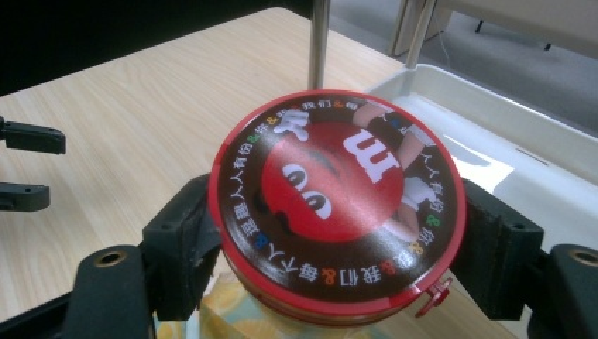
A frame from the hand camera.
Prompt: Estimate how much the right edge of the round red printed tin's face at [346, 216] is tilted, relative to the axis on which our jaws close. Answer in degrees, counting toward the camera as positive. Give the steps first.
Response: Normal (right, down, forward): [0.02, -0.51, -0.86]
Line between the fingertips: [1.00, 0.01, 0.01]
Result: 0

